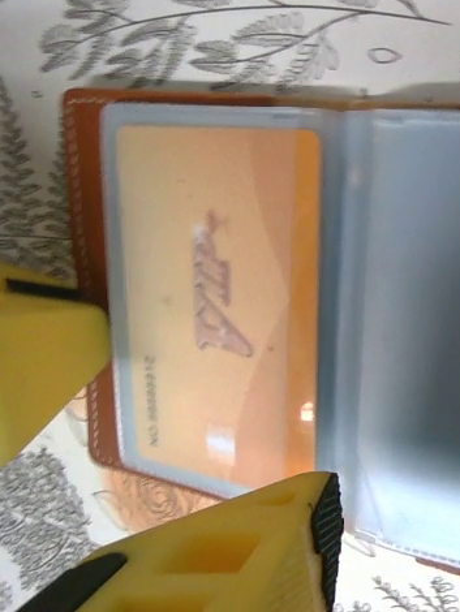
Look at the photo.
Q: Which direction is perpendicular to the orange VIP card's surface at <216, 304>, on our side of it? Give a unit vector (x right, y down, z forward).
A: x=-0.63, y=0.20, z=-0.75
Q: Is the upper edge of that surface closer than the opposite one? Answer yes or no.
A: Yes
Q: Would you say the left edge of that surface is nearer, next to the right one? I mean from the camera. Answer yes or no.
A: No
